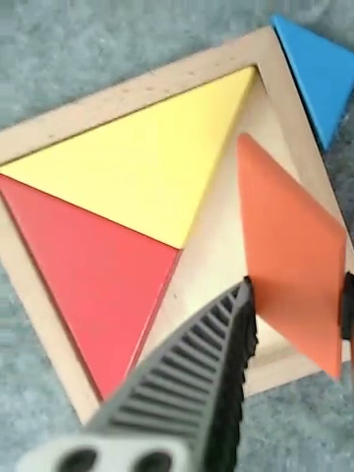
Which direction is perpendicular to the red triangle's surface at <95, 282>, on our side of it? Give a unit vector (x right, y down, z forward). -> (-0.33, 0.14, -0.93)
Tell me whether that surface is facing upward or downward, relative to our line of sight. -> down
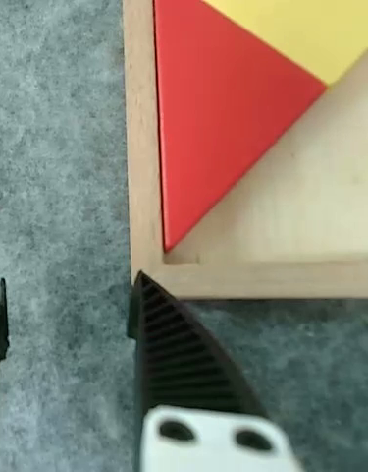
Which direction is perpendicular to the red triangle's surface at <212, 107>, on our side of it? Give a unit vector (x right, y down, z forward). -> (0.08, -0.18, -0.98)
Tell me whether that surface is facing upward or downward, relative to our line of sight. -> up
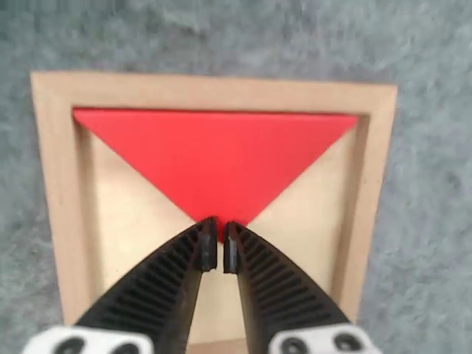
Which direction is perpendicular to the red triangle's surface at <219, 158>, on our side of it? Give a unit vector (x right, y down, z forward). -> (0.20, 0.33, -0.92)
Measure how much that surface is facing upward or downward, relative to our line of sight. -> down by 16 degrees
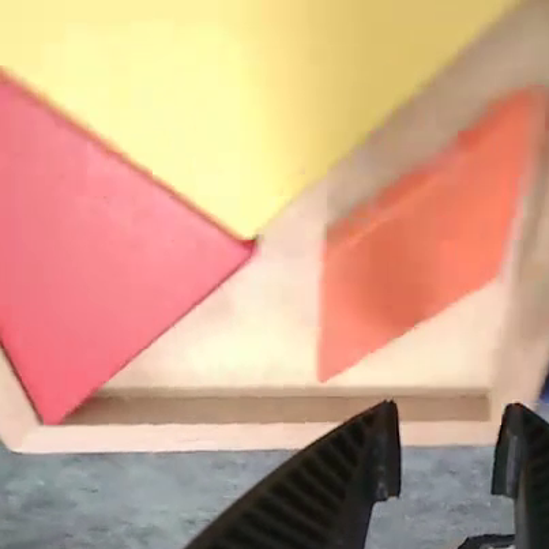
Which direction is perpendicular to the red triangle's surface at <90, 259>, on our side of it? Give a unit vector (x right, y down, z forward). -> (-0.12, 0.60, -0.79)
